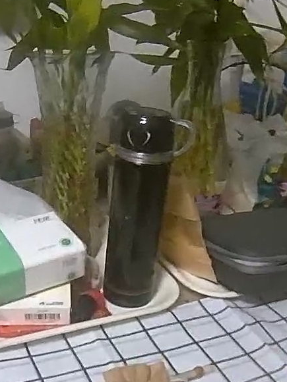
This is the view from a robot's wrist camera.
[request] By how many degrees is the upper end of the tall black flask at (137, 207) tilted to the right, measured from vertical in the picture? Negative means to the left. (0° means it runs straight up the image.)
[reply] 8
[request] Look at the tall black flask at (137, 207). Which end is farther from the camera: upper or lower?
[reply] lower
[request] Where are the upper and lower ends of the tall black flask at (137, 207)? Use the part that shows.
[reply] (150, 107) and (123, 306)
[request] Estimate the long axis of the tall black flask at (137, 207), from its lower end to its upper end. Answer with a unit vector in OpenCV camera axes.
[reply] (0.13, -0.93, -0.35)
